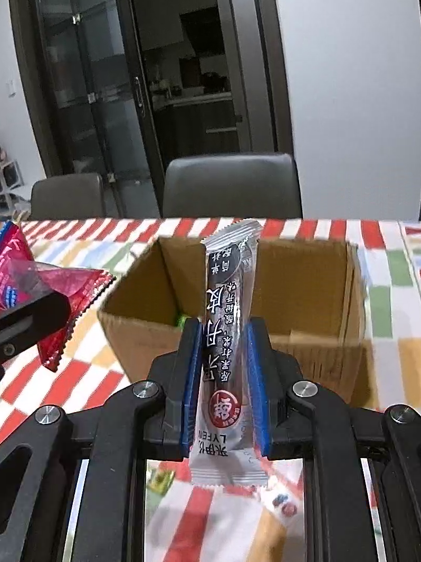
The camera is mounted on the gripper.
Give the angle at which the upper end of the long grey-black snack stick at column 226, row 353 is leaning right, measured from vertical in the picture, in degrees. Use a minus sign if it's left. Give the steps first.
Ends: upper column 231, row 219; lower column 220, row 485
Result: 3
